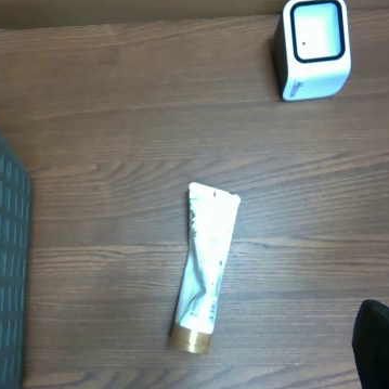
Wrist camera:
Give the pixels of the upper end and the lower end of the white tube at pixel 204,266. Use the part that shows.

218,186 and 190,351

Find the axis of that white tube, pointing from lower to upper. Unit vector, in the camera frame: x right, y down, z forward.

[0.17, -0.92, 0.35]

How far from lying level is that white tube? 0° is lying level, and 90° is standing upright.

5 deg

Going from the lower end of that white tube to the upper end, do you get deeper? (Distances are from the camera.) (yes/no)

Yes

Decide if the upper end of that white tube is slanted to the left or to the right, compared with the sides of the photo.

Right

